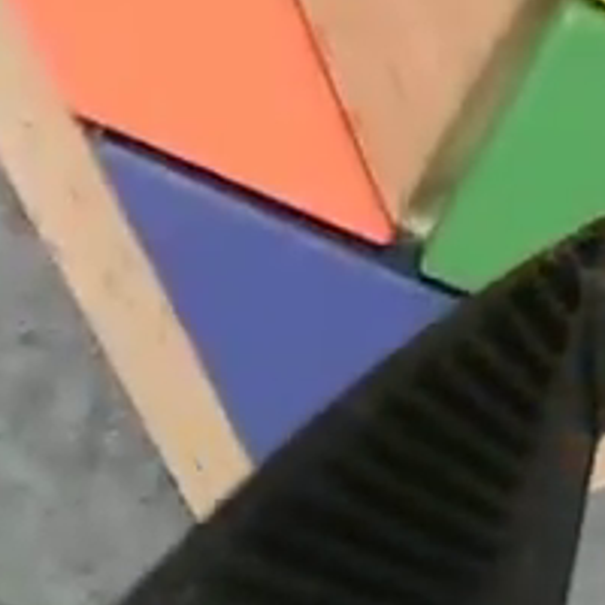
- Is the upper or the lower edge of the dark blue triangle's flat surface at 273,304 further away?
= the lower edge
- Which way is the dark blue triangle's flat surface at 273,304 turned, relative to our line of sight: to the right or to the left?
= left
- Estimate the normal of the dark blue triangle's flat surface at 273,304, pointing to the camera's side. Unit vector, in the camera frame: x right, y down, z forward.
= [-0.18, 0.56, -0.81]
